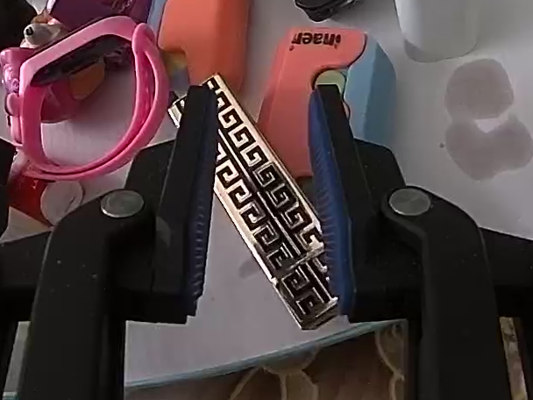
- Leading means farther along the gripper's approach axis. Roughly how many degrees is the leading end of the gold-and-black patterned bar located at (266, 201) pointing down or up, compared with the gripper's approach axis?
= Up by 27°.
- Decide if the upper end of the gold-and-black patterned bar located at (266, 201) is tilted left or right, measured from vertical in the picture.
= Left.
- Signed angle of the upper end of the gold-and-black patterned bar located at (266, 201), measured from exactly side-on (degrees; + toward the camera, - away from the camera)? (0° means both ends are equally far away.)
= -22
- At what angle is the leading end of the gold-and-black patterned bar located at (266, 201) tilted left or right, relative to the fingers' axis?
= Left by 23°.
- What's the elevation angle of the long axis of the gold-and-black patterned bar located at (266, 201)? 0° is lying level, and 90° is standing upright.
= 0°.
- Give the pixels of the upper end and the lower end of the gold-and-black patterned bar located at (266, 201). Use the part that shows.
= (212, 75) and (323, 324)
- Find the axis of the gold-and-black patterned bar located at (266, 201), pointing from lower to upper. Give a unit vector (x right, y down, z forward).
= x=-0.37, y=-0.86, z=0.35
